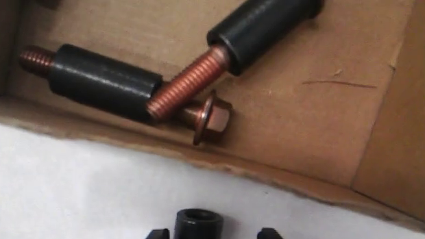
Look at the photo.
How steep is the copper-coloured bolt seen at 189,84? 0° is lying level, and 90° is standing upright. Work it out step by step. Ends: right 227,51; left 151,115
Axis, left to right (right, down, forward): [0.74, -0.65, 0.20]
Up: [0.07, 0.04, -1.00]
Result: 10 degrees.
